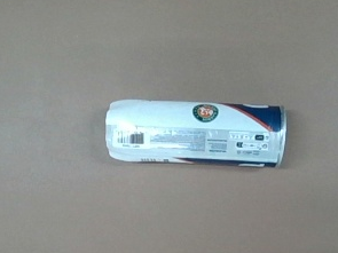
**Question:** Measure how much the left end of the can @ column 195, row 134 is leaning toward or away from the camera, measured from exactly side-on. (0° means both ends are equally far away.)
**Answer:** 2 degrees away from the camera

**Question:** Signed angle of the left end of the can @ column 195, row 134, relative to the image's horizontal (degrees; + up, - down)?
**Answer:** 2

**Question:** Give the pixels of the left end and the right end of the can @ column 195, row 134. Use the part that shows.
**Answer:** column 105, row 130 and column 285, row 137

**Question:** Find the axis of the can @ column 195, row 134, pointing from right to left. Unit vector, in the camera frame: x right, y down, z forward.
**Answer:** x=-1.00, y=-0.03, z=0.09

